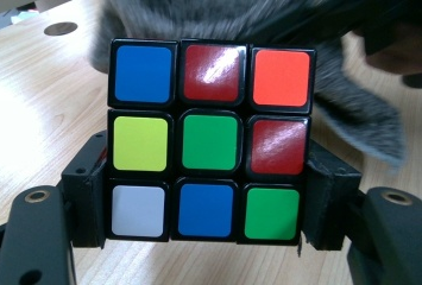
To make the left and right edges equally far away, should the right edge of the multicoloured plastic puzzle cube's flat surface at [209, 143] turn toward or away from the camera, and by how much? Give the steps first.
Normal (right, down, forward): (0.13, 0.07, -0.99)
Result: Turn it 7° toward the camera.

